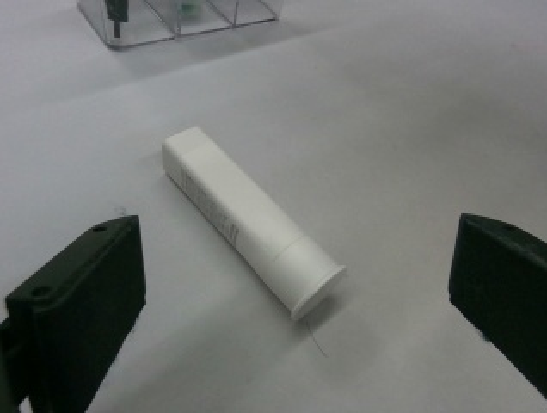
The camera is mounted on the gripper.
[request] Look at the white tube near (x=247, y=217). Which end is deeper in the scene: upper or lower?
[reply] The upper end.
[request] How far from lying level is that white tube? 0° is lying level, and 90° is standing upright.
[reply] 1°.
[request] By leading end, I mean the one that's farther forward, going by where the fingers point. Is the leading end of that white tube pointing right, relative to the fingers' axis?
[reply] Nope.
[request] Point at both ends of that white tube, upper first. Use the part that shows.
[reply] (x=170, y=135) and (x=324, y=298)
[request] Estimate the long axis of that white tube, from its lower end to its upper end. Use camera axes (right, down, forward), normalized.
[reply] [-0.66, -0.67, 0.34]
